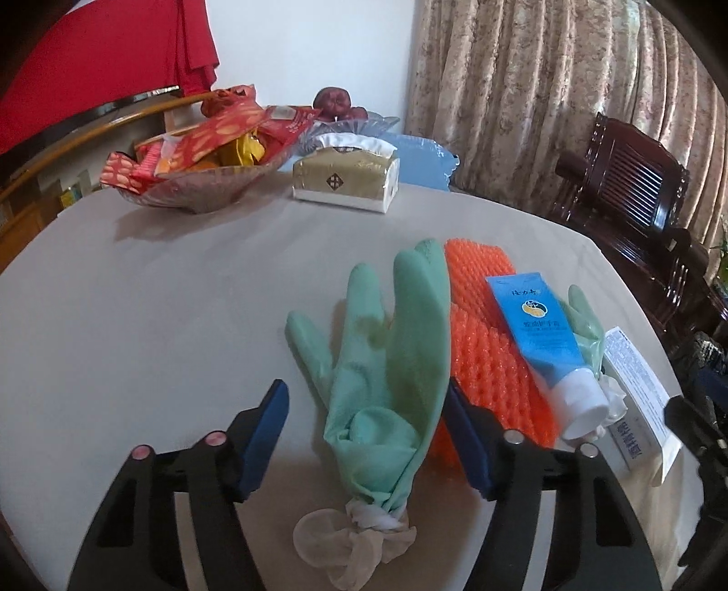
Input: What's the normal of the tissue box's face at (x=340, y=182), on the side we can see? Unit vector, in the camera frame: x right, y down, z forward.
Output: [-0.27, 0.49, -0.83]
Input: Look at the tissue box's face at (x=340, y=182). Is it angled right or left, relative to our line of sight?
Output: left
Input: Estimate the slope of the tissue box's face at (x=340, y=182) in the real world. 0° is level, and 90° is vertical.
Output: 80°
